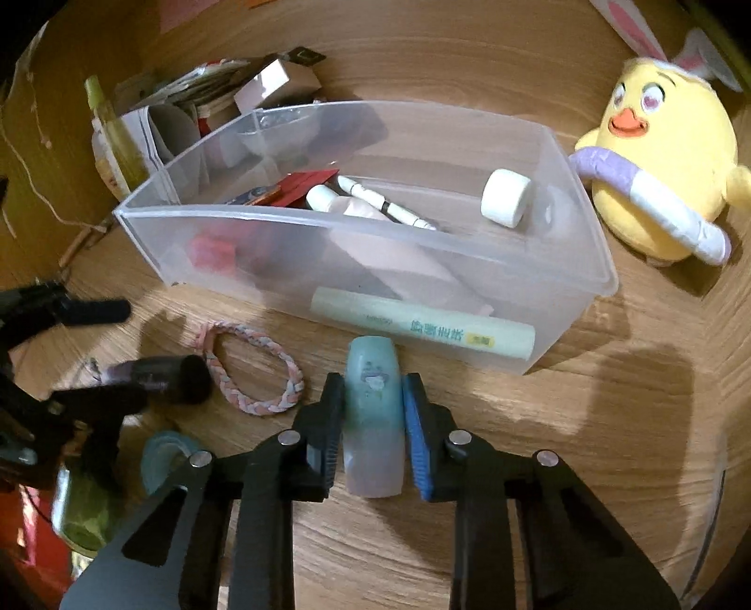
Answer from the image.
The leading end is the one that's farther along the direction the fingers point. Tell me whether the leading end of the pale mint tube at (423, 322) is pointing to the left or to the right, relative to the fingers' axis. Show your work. Ends: left (312, 298); right (533, 347)
Axis, right to left (right, down, forward): x=-0.94, y=-0.20, z=0.28
Fingers: x=-0.02, y=-0.23, z=0.97
Result: left
